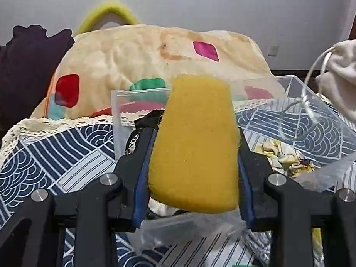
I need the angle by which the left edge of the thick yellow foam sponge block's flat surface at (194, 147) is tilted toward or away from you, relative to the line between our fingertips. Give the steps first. Normal (right, down, forward): (0.04, -0.47, -0.88)
Line between the fingertips: (1.00, 0.01, -0.05)
Result: toward by 5°
